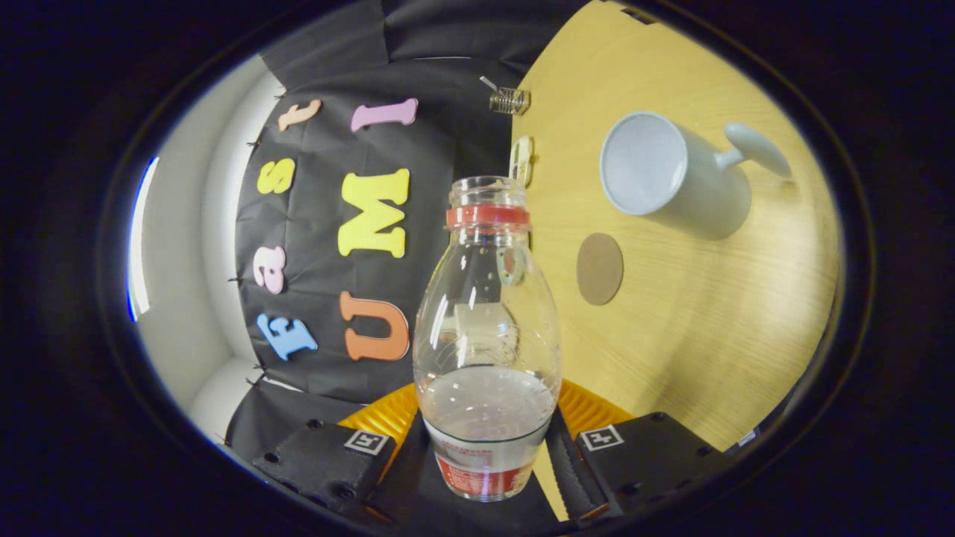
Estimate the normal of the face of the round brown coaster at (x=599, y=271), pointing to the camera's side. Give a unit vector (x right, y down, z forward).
[-0.99, -0.06, -0.13]
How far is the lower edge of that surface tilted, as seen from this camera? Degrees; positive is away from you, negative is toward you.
-7
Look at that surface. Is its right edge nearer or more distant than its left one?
Nearer.
